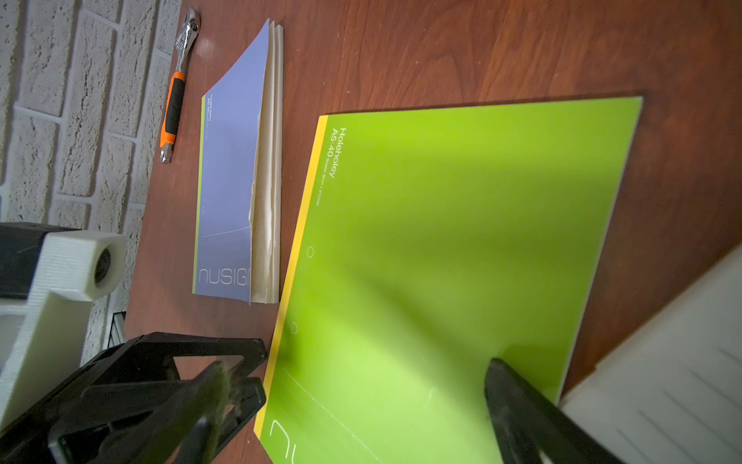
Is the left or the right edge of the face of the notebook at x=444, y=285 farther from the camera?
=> left
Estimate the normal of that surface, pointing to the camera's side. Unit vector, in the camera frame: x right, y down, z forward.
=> x=-0.57, y=-0.08, z=-0.82
